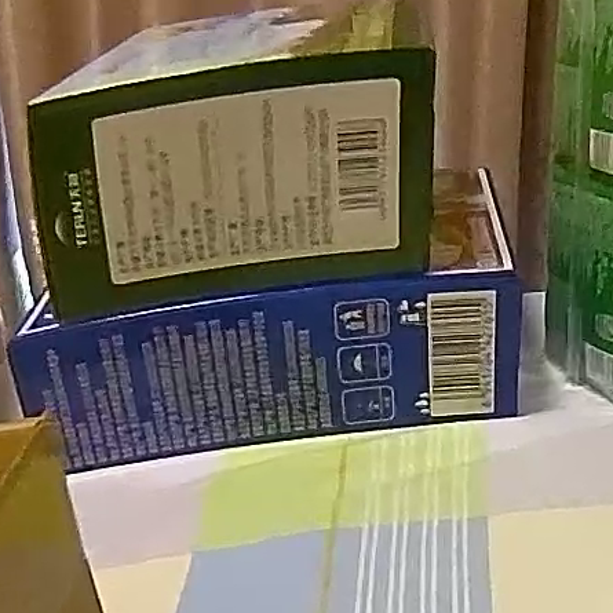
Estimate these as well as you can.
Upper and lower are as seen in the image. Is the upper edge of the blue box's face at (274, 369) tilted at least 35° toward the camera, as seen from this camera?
No.
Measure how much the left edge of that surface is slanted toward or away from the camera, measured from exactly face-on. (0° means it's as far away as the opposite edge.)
Away by 4°.
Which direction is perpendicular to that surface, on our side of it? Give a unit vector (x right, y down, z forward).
(-0.04, 0.36, -0.93)
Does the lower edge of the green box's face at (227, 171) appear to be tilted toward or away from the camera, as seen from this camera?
Away.
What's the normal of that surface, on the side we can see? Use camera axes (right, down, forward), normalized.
(-0.04, 0.38, -0.92)
